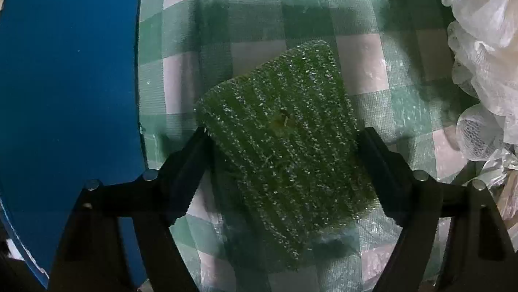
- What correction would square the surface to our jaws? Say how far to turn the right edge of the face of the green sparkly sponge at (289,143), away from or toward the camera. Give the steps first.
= Normal (right, down, forward): (-0.02, 0.21, -0.98)
Line between the fingertips: (0.99, 0.02, -0.10)
Result: turn it 5 deg toward the camera
